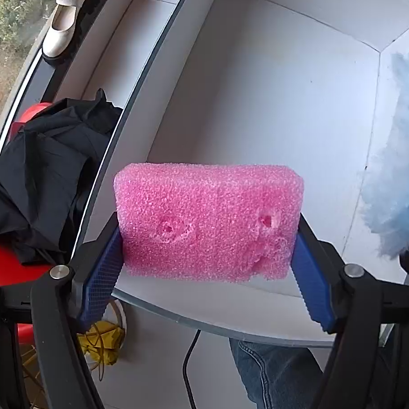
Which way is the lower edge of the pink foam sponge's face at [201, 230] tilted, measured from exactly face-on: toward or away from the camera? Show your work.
Normal (right, down, forward): [-0.03, 0.39, -0.92]
Result: away from the camera
